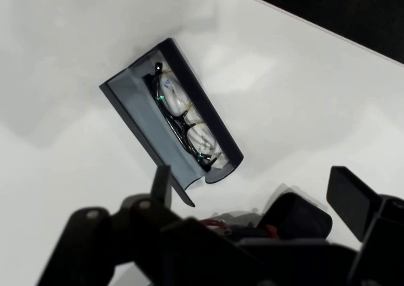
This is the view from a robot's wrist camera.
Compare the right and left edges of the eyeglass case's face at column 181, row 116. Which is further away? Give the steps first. Normal (right, down, forward): [-0.10, 0.39, -0.92]
Result: Left.
